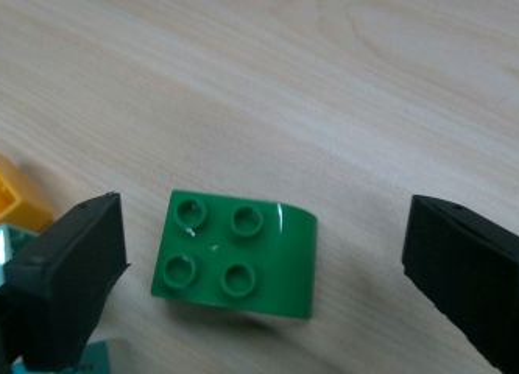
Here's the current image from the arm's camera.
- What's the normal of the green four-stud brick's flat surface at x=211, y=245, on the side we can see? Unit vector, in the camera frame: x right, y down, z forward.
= (0.06, -0.31, -0.95)
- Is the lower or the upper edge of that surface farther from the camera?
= Upper.
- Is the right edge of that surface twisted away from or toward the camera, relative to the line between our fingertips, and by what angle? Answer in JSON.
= {"direction": "toward", "degrees": 1}
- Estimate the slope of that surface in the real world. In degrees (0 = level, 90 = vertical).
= 2 deg.
